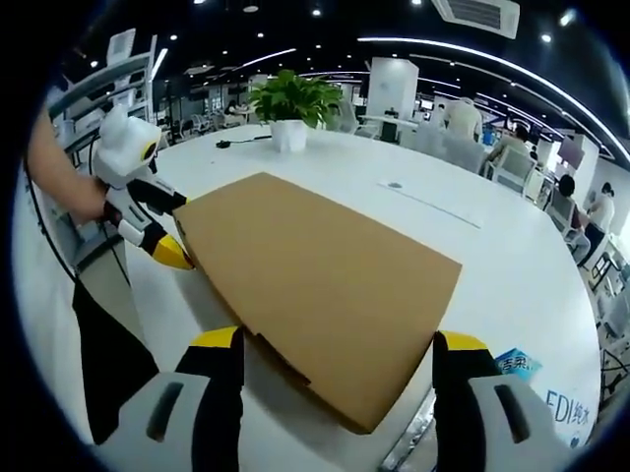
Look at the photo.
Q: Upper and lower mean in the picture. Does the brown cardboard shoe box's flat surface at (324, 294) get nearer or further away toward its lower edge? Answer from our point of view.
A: Nearer.
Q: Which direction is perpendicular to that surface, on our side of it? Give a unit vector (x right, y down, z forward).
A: [-0.01, -0.79, -0.61]
